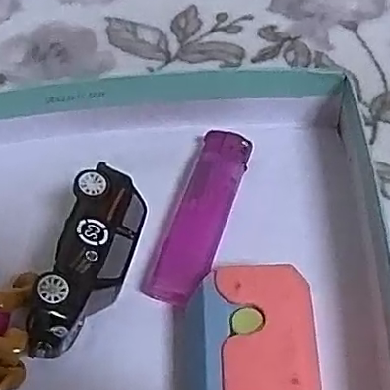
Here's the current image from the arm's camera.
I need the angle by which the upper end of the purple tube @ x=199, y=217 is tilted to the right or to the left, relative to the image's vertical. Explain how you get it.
Ends: upper x=236, y=133; lower x=163, y=302
Result: to the right by 23 degrees
